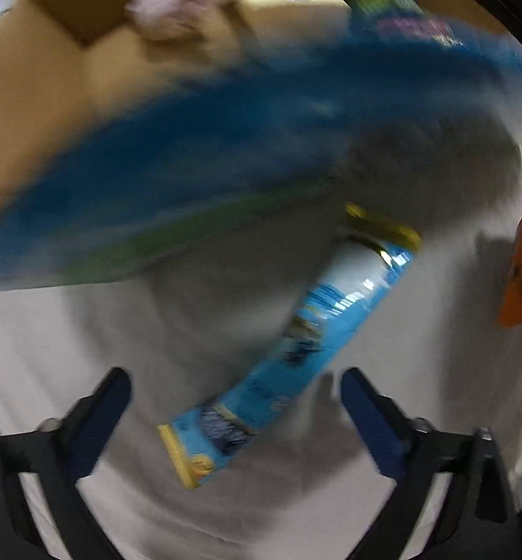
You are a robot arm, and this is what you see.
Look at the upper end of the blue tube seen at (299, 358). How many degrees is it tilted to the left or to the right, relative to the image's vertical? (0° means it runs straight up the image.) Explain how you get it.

Ends: upper (395, 217); lower (182, 482)
Result: Right by 39 degrees.

